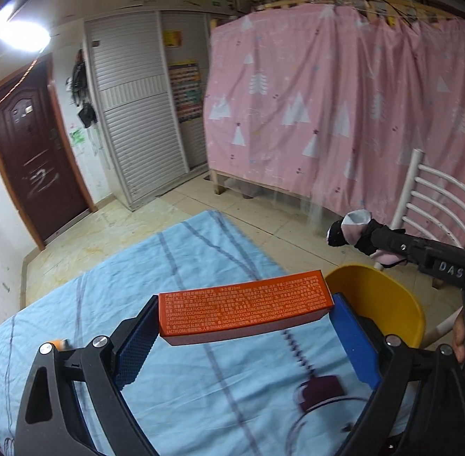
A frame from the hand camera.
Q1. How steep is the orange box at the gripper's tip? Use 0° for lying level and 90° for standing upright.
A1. 7 deg

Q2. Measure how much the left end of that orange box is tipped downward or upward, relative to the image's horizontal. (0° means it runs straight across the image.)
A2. 10 deg down

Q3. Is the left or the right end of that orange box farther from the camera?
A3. right

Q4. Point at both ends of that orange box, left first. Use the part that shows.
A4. <157, 322> and <330, 290>

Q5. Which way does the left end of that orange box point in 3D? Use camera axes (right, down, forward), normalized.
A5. [-0.98, 0.12, -0.13]

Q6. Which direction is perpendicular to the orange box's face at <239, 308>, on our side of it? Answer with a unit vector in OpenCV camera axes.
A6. [0.02, -0.67, -0.75]

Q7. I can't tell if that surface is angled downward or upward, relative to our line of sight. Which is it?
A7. up

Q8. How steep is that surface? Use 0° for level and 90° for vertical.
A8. 13 deg

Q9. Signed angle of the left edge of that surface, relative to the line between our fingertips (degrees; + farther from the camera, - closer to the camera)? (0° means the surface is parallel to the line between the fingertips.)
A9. -3

